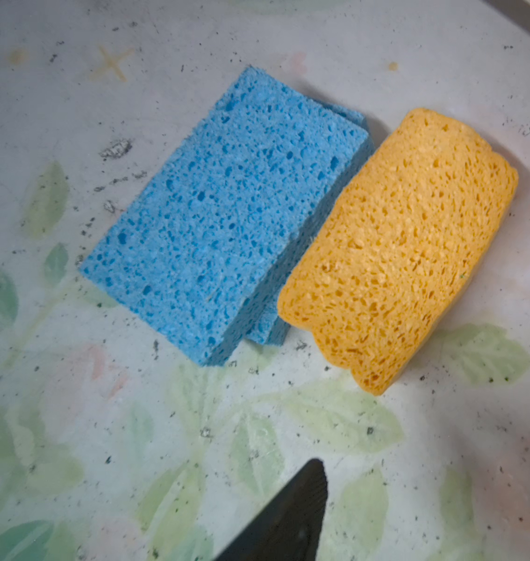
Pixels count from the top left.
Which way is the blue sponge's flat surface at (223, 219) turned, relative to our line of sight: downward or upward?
Upward.
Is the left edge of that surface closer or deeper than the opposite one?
Deeper.
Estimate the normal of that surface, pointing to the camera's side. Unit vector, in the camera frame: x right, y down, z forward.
[-0.51, -0.25, -0.82]
